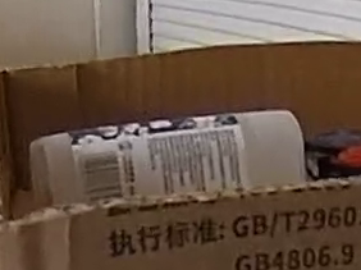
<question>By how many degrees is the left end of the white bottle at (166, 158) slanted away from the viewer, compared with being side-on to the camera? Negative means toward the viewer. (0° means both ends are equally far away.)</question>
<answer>-13</answer>
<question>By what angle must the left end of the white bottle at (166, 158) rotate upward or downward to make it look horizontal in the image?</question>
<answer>Turn it up by 7 degrees</answer>
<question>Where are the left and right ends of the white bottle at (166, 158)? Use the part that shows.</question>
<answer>(29, 178) and (304, 145)</answer>
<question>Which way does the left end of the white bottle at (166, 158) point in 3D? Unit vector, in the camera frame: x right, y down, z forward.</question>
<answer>x=-0.97, y=0.10, z=-0.24</answer>
